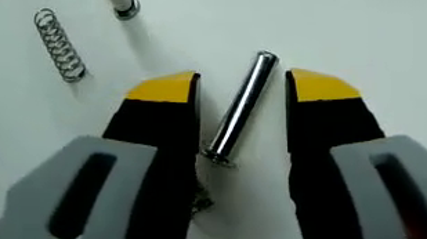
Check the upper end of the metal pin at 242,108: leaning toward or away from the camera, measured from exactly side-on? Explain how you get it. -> Ends: upper 269,52; lower 212,162
Axis, lower to upper (right, down, forward): x=0.47, y=-0.88, z=0.08
Result: away
